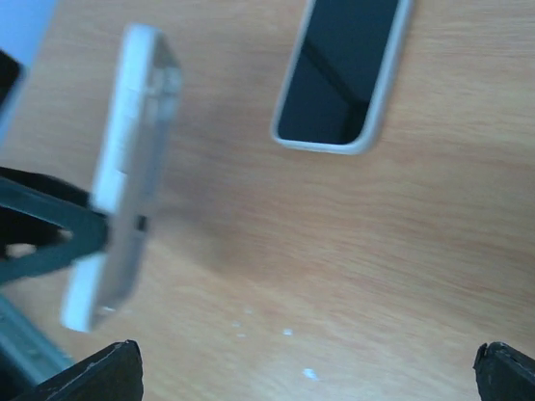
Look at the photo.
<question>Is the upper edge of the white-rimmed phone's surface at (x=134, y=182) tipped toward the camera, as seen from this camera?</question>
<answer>Yes</answer>
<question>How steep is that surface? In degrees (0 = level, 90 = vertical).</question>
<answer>47°</answer>
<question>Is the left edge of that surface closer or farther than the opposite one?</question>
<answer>Closer</answer>
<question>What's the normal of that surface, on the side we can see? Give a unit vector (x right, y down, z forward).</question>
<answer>[0.97, 0.24, 0.08]</answer>
